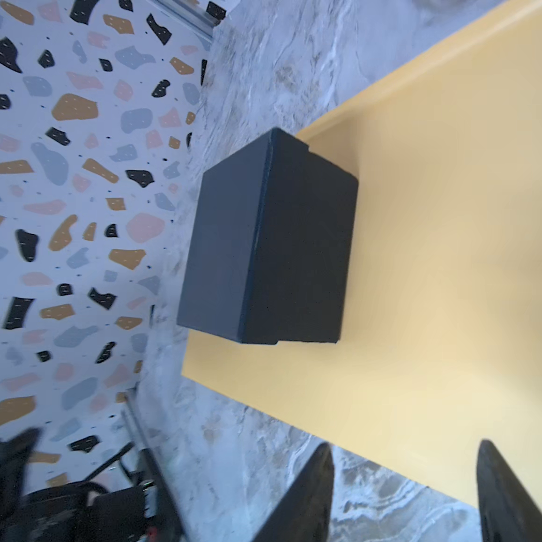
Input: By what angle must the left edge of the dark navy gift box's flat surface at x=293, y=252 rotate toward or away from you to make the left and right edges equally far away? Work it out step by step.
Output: Normal (right, down, forward): x=0.44, y=-0.02, z=-0.90
Result: Turn it 29 degrees away from me
